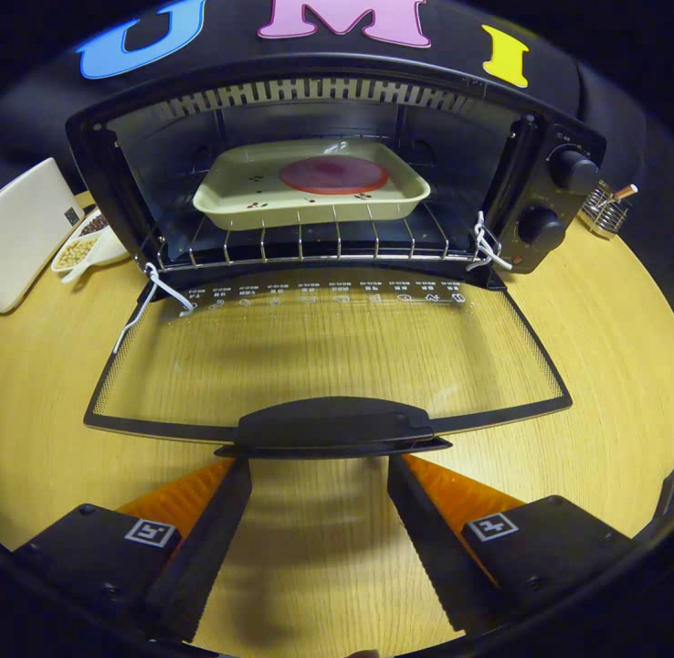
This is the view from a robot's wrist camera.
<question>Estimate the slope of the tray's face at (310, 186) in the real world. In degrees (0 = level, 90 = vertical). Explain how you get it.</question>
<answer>Normal (right, down, forward): [0.06, -0.47, -0.88]
Up: [0.03, -0.52, -0.86]
Result: 4 degrees</answer>
